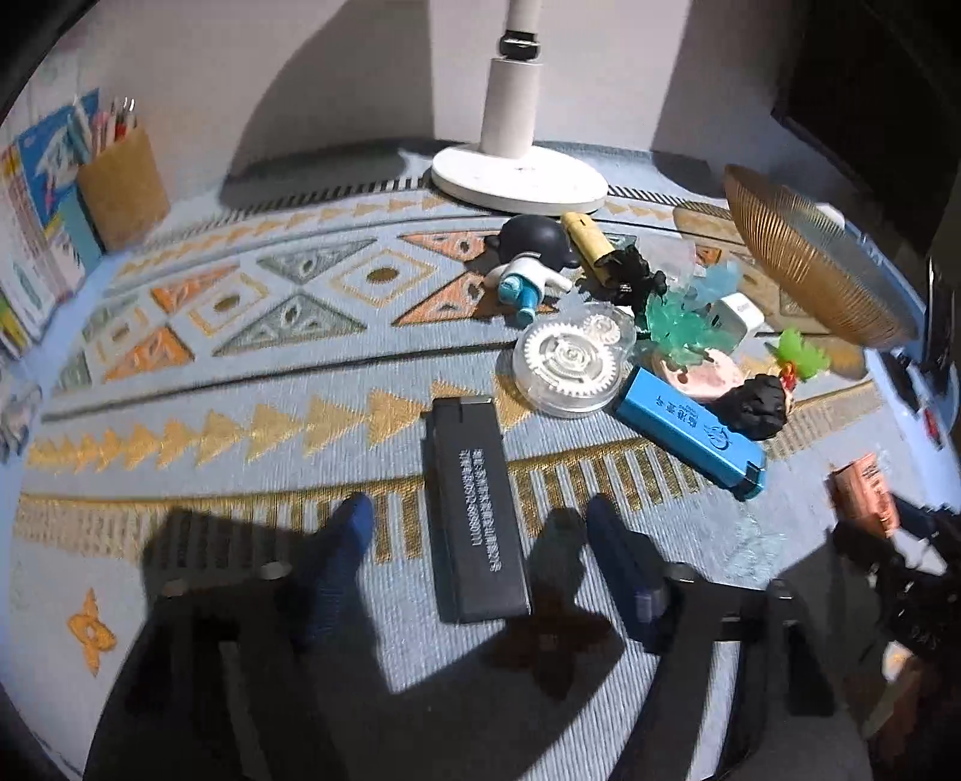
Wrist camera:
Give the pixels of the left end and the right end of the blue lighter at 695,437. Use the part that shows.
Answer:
621,390 and 766,486
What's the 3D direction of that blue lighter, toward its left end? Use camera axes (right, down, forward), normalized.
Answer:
(-0.81, -0.50, 0.29)
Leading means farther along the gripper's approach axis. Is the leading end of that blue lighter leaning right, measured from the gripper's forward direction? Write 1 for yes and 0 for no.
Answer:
0
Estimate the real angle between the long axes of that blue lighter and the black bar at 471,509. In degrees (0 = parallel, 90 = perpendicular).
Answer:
47 degrees.
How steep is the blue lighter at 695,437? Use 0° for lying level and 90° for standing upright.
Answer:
0 degrees.
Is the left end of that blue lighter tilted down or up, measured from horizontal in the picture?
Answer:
Up.
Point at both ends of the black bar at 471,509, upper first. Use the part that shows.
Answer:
456,395 and 486,622
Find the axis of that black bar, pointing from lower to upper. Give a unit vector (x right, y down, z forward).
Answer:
(-0.13, -0.83, 0.54)
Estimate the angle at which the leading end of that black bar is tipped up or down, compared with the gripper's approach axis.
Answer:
Up by 43 degrees.
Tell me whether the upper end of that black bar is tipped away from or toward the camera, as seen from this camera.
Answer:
Away from the camera.
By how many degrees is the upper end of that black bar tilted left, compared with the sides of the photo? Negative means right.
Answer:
7
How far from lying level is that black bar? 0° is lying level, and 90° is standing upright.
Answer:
3 degrees.
